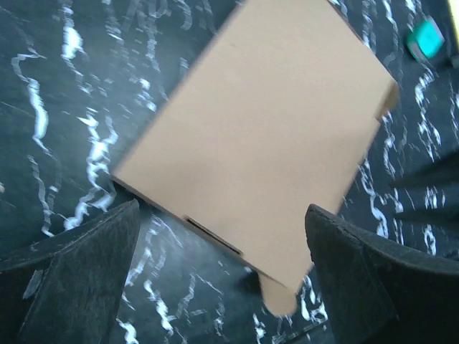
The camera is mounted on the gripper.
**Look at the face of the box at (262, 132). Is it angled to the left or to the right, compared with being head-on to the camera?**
Right

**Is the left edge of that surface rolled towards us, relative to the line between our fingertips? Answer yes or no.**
Yes

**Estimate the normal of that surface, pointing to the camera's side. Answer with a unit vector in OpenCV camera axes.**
(0.42, -0.02, -0.91)

